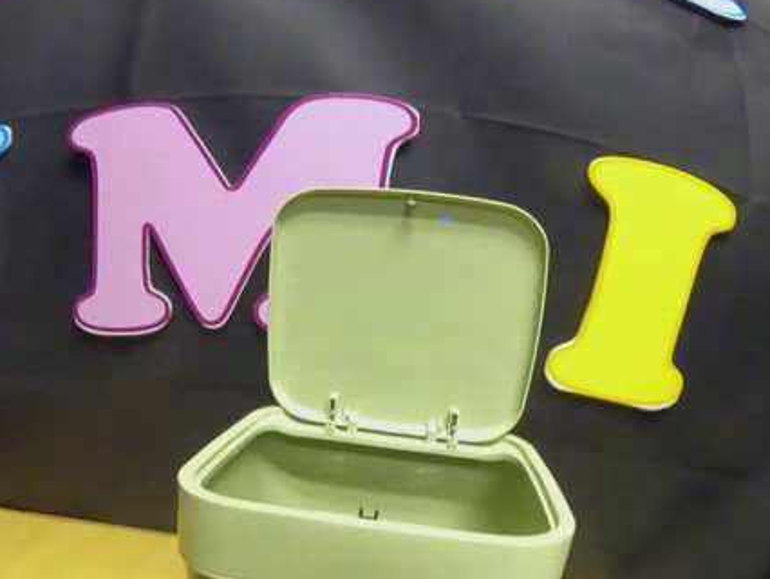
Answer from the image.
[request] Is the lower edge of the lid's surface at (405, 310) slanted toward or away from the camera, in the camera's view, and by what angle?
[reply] Away by 6 degrees.
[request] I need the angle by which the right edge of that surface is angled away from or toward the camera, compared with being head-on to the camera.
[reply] Toward by 5 degrees.
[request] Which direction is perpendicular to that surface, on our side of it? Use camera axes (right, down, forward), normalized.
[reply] x=-0.12, y=0.06, z=-0.99
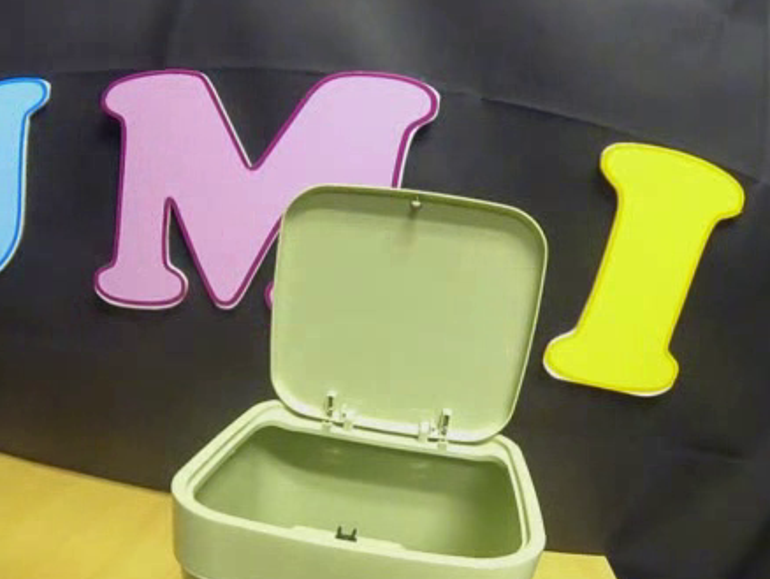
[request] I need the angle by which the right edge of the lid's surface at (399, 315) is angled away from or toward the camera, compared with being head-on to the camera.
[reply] Toward by 8 degrees.
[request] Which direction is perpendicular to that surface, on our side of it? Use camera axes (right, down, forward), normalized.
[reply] x=-0.16, y=0.15, z=-0.98
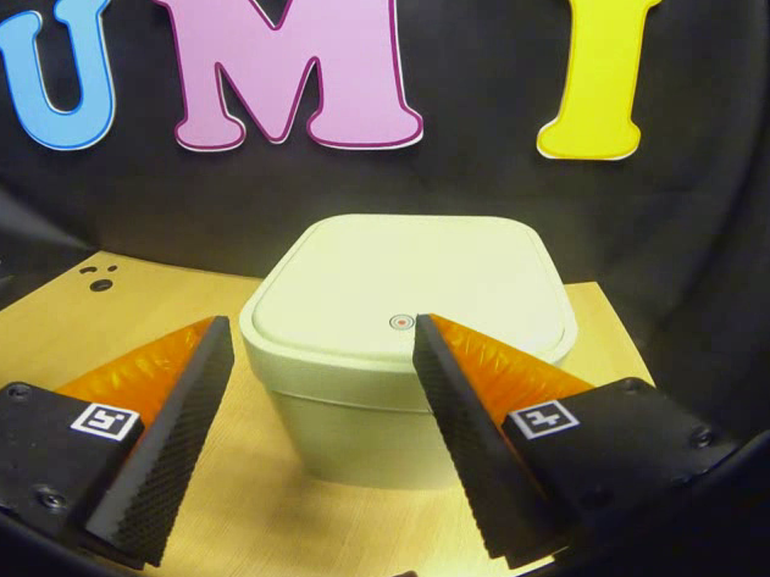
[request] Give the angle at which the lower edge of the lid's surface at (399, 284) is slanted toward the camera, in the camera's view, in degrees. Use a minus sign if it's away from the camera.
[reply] 52
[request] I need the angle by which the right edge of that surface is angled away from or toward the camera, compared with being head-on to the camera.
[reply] Away by 3 degrees.
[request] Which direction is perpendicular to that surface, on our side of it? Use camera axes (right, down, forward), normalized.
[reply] x=0.01, y=-0.78, z=-0.62
